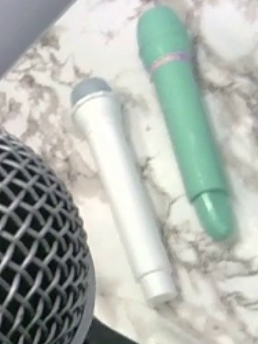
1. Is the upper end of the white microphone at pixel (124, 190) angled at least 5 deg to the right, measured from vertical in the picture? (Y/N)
N
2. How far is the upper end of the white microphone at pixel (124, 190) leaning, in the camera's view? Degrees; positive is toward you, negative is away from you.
-28
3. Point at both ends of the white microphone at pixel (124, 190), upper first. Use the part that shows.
(86, 79) and (163, 302)
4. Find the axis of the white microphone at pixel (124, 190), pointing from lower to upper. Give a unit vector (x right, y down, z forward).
(-0.29, -0.83, 0.47)
